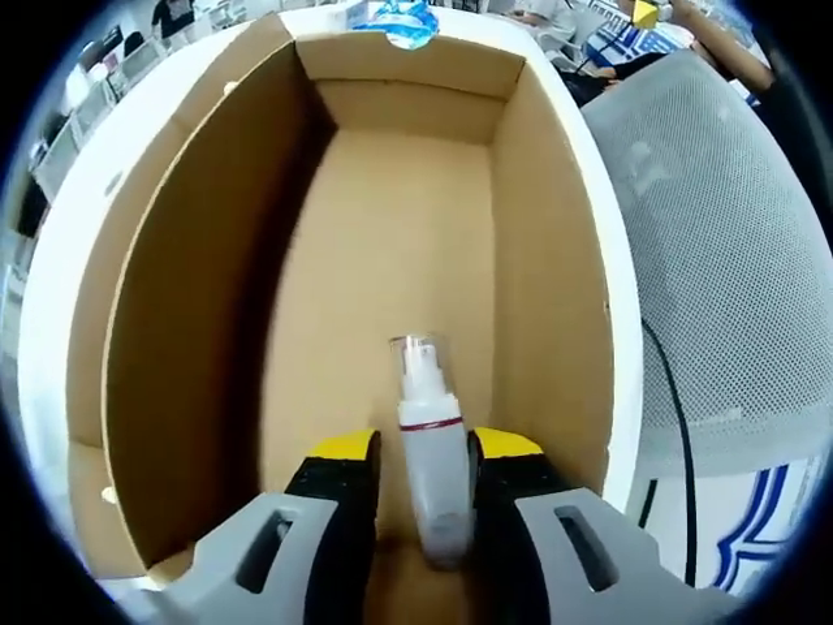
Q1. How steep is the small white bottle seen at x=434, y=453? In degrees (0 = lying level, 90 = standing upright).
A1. 10°

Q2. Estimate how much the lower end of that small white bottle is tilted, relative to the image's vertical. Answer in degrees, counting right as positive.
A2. 9

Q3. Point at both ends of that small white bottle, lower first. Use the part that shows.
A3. x=453, y=568 and x=417, y=334

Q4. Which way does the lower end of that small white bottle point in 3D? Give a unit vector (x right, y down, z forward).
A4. (0.12, 0.91, -0.39)

